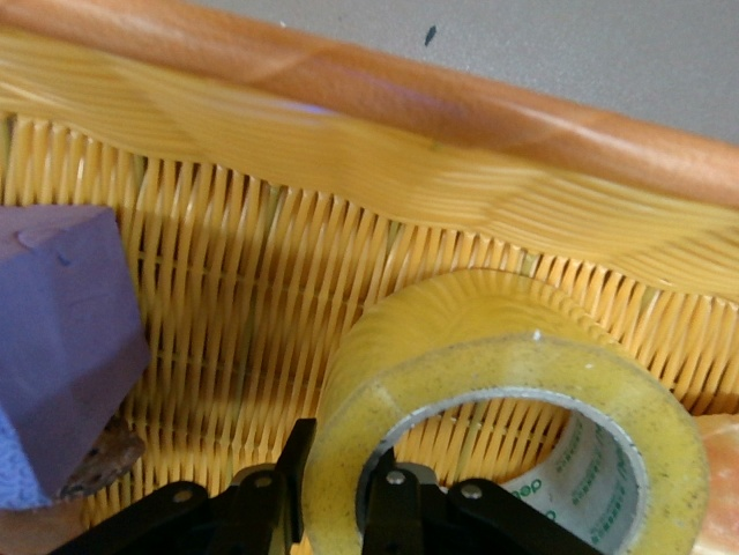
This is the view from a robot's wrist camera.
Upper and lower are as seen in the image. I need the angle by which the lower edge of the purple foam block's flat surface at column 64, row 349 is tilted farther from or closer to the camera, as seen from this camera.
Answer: closer by 1 degree
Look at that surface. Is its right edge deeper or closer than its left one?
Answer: deeper
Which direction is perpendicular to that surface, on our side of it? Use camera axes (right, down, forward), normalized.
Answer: [1.00, -0.05, -0.01]
